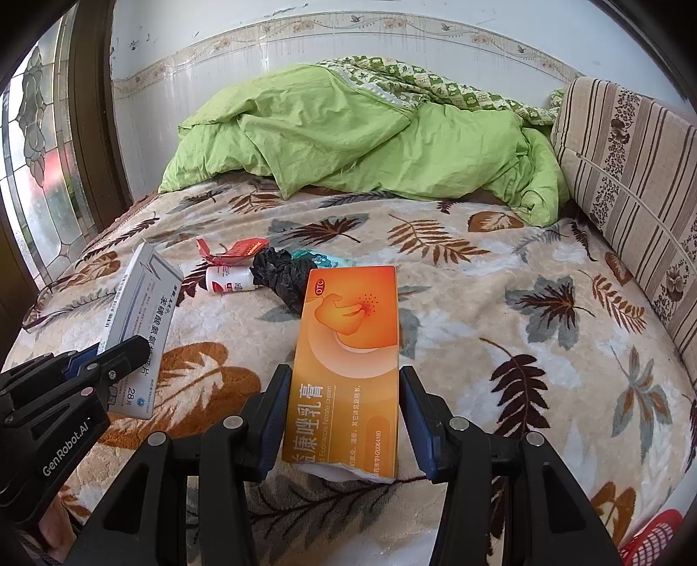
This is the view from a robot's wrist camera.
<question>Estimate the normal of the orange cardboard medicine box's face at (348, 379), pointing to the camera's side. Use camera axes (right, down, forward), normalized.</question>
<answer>x=-0.14, y=-0.59, z=-0.79</answer>
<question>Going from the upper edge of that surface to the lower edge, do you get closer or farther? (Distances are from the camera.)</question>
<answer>closer</answer>
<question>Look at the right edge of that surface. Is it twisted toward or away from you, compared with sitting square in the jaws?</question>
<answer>toward</answer>
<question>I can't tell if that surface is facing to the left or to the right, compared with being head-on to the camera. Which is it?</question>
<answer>left</answer>
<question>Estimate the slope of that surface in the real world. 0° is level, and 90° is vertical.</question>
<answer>19 degrees</answer>
